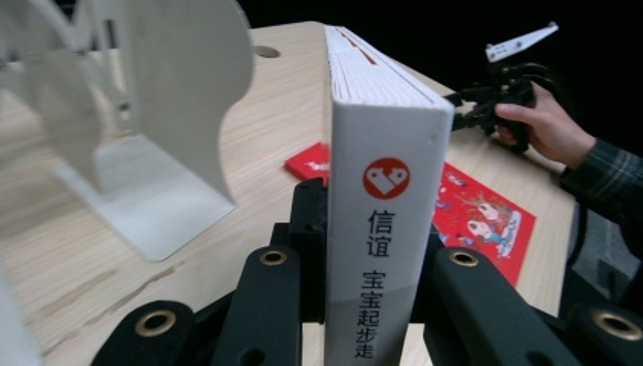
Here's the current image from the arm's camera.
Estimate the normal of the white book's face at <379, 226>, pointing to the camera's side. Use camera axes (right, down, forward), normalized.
x=-0.02, y=0.45, z=-0.89
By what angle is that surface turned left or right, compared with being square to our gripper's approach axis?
2 degrees left.
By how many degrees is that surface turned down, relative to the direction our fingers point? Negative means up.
9
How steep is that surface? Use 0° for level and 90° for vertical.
75 degrees.
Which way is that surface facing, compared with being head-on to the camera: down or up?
Down.
